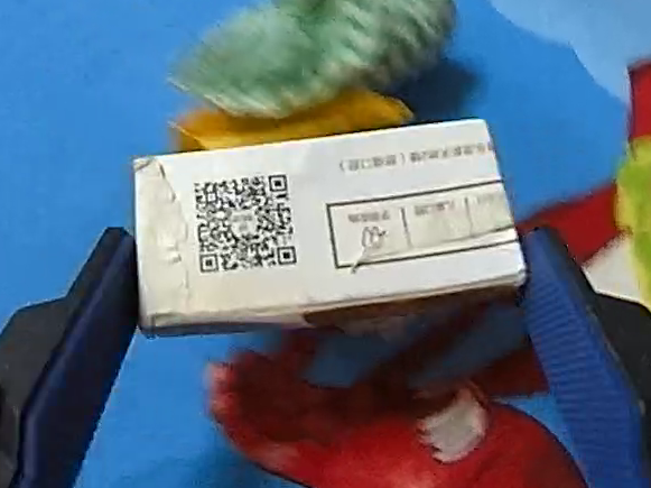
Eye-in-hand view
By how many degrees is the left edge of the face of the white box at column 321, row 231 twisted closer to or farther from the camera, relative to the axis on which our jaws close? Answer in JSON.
{"direction": "none", "degrees": 0}

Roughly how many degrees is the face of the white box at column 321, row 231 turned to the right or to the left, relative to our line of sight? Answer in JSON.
{"direction": "none", "degrees": 0}

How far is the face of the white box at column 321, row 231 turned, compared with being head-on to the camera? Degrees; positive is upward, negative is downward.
17

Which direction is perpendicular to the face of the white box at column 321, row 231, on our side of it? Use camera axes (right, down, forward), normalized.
(0.01, -0.28, -0.96)

